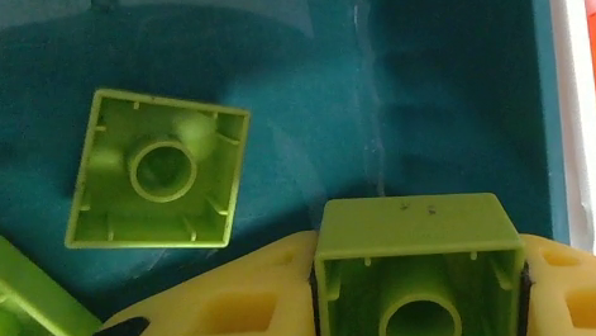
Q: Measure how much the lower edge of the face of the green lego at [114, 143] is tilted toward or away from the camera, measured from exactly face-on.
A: 11° away
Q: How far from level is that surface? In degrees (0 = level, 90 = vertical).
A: 4°
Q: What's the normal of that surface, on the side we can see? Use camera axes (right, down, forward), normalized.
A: [0.31, 0.23, -0.92]
